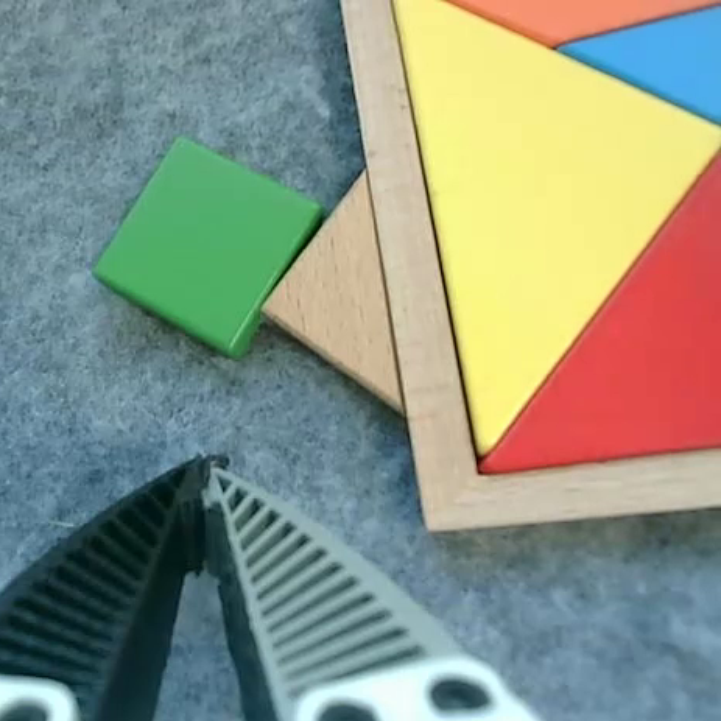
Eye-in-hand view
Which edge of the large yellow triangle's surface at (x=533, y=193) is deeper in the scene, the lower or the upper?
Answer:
The upper edge.
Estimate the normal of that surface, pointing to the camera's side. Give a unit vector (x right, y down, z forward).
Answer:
[-0.11, -0.19, -0.98]
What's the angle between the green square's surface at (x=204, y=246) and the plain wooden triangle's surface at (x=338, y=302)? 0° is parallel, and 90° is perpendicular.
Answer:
1 deg.
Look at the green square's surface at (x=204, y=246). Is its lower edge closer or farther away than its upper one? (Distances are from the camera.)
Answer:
Closer.
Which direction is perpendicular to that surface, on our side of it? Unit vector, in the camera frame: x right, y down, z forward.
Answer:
[-0.04, -0.18, -0.98]
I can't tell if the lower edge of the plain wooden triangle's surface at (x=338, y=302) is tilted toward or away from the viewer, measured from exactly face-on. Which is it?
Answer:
Toward the viewer.
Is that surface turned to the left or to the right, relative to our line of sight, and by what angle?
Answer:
3 deg to the left.
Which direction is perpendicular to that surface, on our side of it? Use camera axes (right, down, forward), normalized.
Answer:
[-0.03, -0.18, -0.98]
